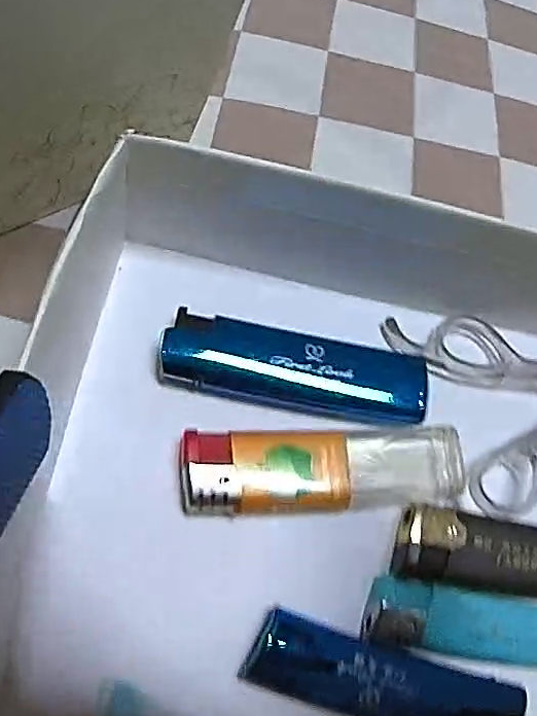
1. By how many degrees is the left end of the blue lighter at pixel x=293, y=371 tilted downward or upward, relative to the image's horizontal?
12 deg up.
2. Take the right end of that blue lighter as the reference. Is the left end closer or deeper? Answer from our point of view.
Closer.
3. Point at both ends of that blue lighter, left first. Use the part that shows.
x=160, y=341 and x=428, y=396
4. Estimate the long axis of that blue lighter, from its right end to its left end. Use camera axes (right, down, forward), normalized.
(-0.97, -0.21, -0.13)
